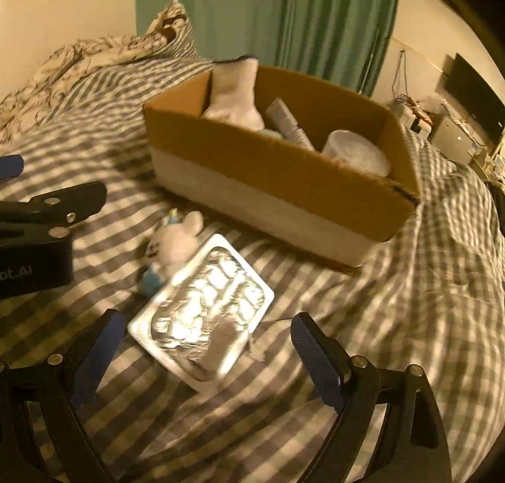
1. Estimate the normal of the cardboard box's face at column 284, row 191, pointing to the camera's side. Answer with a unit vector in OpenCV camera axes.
(-0.38, 0.74, -0.55)
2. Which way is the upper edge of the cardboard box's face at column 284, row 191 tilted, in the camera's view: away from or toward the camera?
Toward
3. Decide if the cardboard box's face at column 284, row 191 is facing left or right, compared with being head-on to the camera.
Left
